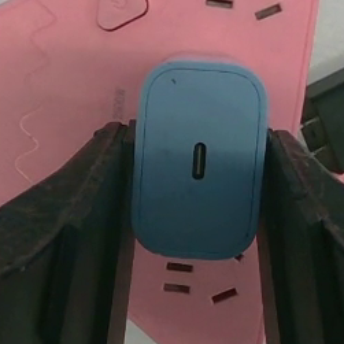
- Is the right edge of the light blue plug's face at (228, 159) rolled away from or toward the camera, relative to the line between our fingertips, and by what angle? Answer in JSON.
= {"direction": "away", "degrees": 2}
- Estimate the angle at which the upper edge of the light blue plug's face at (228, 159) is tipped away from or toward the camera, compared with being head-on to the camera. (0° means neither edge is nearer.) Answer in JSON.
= {"direction": "toward", "degrees": 12}
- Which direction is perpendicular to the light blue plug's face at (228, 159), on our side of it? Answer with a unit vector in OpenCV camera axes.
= (-0.01, 0.23, -0.97)
